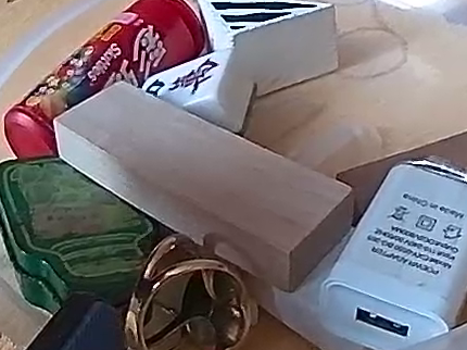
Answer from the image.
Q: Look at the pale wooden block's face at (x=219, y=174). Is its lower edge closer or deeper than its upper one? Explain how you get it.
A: Normal (right, down, forward): [-0.09, -0.74, -0.67]
Result: Closer.
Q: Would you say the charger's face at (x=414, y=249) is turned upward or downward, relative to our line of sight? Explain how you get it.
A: Normal (right, down, forward): [-0.06, -0.69, -0.72]
Result: Upward.
